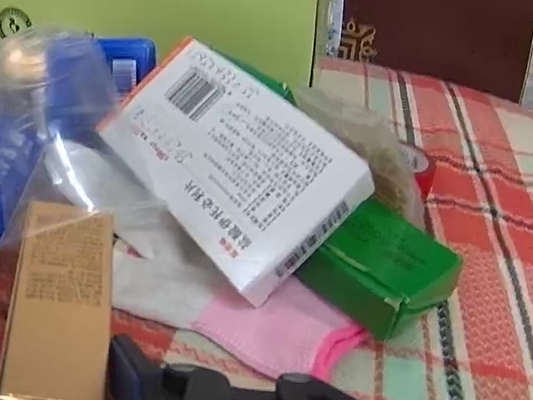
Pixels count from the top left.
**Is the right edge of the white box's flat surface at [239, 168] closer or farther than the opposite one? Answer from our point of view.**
Closer.

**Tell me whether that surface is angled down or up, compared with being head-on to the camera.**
Up.

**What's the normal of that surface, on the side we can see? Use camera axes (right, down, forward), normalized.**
[-0.26, -0.41, -0.87]

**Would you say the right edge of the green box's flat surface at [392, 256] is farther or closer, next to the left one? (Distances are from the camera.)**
Farther.

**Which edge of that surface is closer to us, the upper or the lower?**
Lower.

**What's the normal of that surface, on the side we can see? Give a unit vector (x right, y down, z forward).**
[0.18, -0.89, -0.41]

